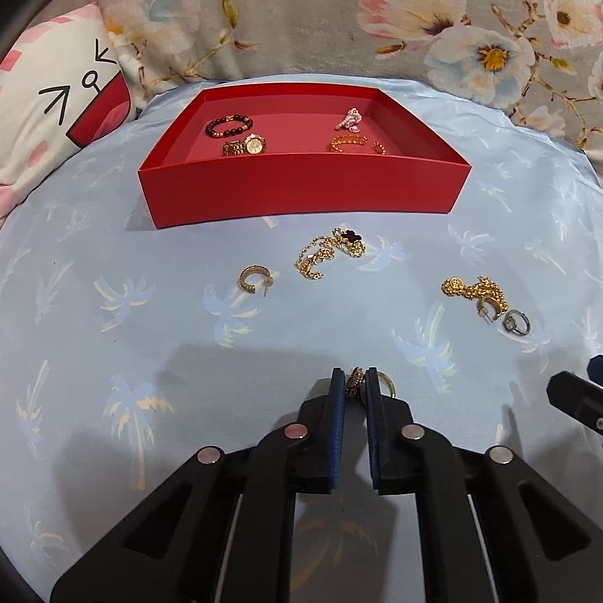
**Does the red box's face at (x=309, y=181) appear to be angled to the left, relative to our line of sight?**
Nope.

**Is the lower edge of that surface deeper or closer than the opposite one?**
Deeper.

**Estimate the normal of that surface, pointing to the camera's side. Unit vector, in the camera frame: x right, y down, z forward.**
x=0.15, y=0.82, z=-0.56

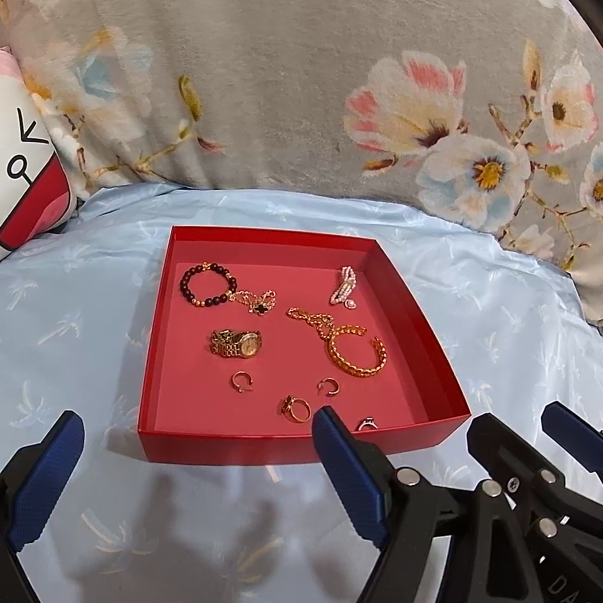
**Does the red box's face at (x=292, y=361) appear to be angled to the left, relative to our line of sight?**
Nope.

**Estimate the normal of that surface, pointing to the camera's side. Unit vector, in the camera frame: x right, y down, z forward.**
x=0.23, y=-0.74, z=-0.64

